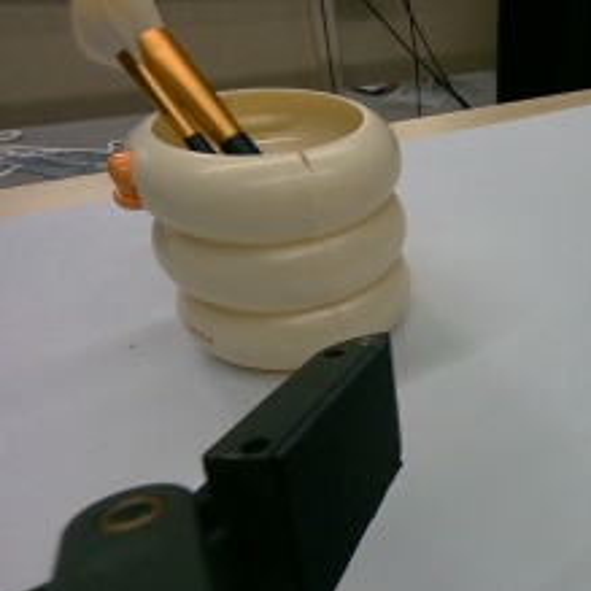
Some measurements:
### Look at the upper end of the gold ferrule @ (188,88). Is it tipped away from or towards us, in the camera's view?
Away from us.

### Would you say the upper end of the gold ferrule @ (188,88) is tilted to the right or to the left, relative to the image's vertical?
To the left.

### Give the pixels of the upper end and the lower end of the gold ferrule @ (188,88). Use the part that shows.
(142,33) and (228,137)

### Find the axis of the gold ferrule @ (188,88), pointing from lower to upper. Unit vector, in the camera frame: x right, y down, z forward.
(-0.61, -0.79, 0.11)

